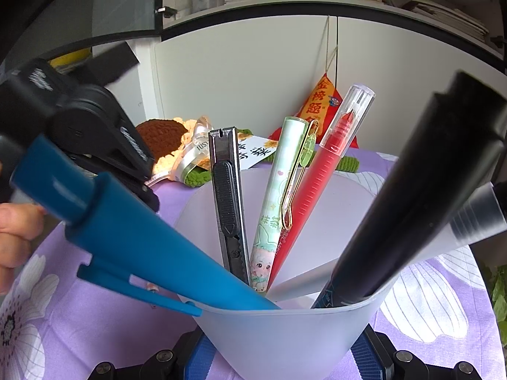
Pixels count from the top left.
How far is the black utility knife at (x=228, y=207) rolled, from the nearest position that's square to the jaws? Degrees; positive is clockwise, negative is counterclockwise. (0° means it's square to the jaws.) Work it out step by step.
Ends: lower (x=238, y=285); upper (x=222, y=128)
Axis, upper to lower (right, down, forward): (0.09, 1.00, -0.03)
Fingers: (0.13, 0.01, 0.99)
Result: -5
